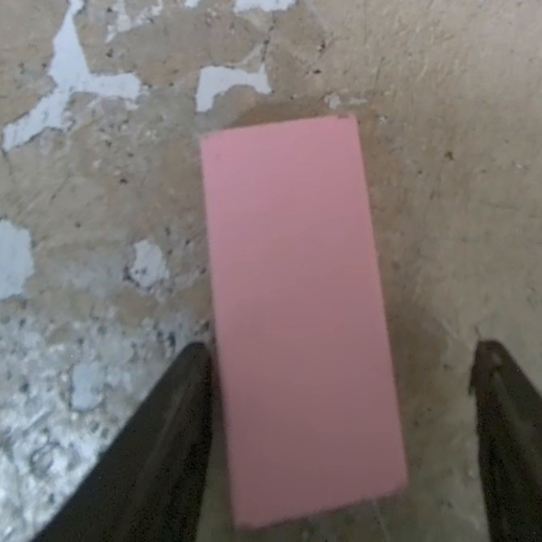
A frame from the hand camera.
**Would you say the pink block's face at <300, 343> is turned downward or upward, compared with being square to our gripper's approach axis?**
upward

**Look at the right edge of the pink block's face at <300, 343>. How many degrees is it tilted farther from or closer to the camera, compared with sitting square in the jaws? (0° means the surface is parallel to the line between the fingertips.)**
farther from the camera by 6 deg

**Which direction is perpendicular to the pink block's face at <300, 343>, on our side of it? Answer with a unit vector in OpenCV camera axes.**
(-0.01, 0.04, -1.00)

